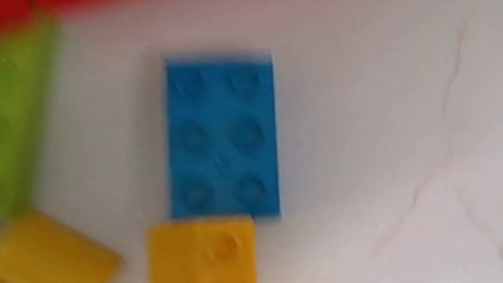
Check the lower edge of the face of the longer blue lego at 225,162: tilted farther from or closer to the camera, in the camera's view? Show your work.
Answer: Normal (right, down, forward): [0.01, -0.20, -0.98]
Result: closer to the camera
